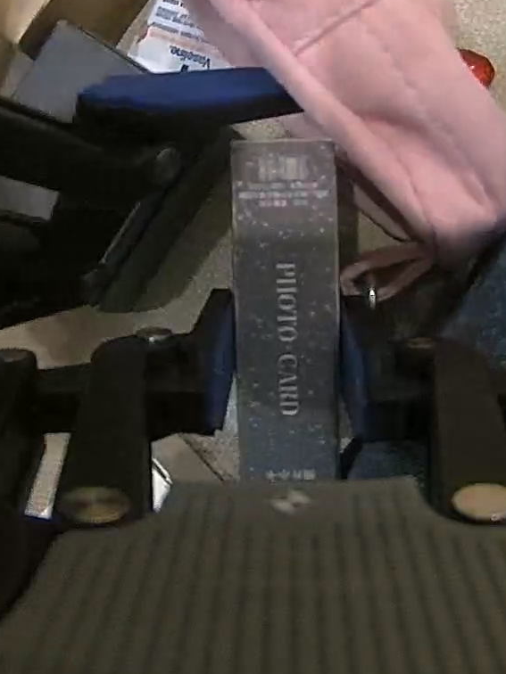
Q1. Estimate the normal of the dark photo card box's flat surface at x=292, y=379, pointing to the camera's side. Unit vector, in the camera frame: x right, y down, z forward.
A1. x=-0.02, y=0.13, z=-0.99

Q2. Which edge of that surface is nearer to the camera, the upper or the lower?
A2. upper

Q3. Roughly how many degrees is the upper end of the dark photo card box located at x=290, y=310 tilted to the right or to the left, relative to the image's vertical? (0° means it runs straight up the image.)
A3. right by 2°

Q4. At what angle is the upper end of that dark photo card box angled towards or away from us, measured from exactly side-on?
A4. towards by 2°

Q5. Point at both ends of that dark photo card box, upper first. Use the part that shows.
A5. x=294, y=139 and x=285, y=481

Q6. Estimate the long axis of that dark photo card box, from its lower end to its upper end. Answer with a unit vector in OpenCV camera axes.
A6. x=0.03, y=-1.00, z=-0.07

